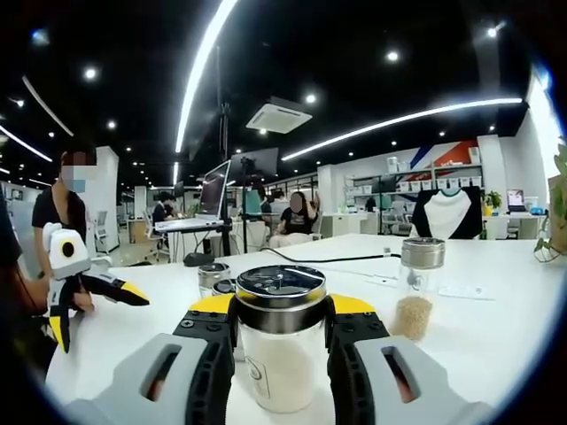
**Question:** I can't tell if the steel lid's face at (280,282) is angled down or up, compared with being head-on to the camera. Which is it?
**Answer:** Up.

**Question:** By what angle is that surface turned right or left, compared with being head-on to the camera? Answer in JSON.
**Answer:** {"direction": "left", "degrees": 1}

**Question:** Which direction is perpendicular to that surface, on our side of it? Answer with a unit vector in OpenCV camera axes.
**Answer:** (-0.01, -1.00, -0.09)

